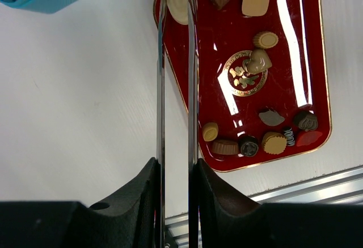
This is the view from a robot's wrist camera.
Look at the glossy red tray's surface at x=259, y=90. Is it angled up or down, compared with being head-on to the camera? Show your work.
Normal (right, down, forward): [-0.09, 0.35, -0.93]
Result: Down.

